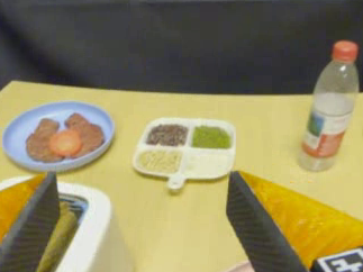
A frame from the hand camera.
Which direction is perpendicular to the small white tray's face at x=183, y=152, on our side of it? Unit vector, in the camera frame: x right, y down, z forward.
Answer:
x=-0.04, y=-0.74, z=-0.67
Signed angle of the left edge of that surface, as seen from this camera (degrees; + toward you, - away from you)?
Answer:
-3
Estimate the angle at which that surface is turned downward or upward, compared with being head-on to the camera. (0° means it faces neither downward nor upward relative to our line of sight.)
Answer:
45° upward
